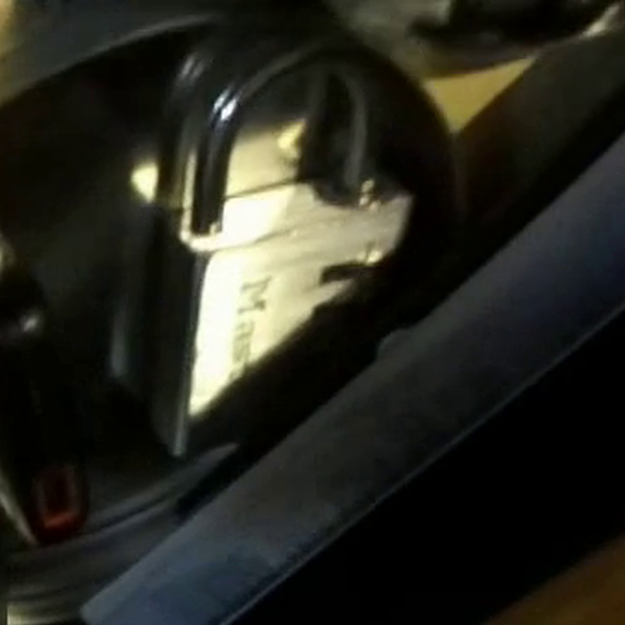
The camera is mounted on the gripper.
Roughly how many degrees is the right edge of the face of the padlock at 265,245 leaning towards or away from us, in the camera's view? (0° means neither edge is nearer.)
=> 23° away from us
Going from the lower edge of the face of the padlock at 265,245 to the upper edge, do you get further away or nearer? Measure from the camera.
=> nearer
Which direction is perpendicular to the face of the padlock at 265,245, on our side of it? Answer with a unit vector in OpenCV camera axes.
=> x=0.38, y=0.39, z=-0.84
